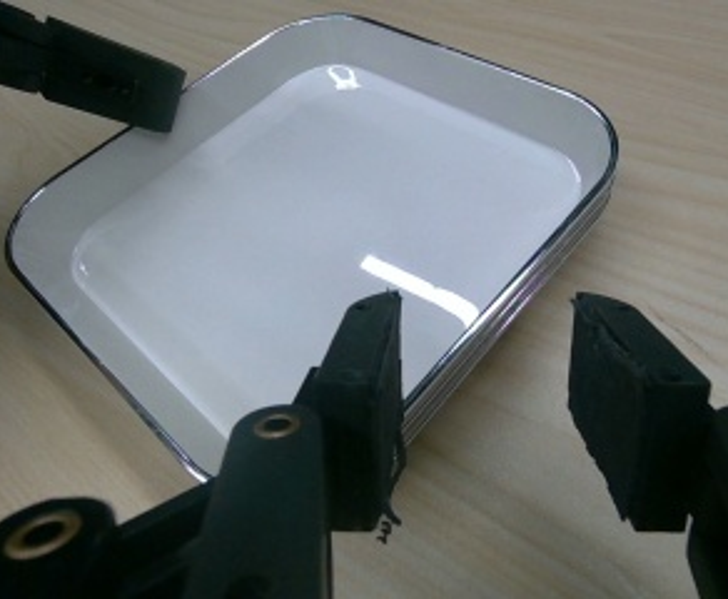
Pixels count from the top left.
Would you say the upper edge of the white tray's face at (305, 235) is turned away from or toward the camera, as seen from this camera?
away
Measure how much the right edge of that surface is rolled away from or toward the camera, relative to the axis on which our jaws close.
toward by 6°
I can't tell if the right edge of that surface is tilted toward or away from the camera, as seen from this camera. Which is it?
toward
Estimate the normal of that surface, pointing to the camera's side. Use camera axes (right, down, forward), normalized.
[-0.22, -0.49, -0.84]
